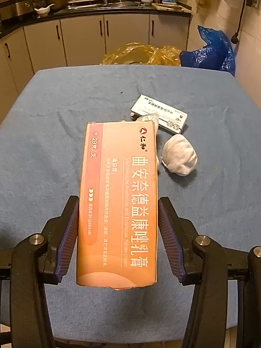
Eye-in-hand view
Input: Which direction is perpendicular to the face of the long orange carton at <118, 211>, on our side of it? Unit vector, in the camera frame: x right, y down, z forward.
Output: [-0.01, -0.34, -0.94]
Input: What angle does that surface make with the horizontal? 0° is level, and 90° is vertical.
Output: 16°.
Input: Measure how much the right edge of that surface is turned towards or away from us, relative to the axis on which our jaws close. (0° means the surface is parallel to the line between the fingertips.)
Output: 5° towards.
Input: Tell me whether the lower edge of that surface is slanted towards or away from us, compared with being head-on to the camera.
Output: Towards.
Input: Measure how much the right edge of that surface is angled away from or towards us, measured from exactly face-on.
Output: 4° towards.
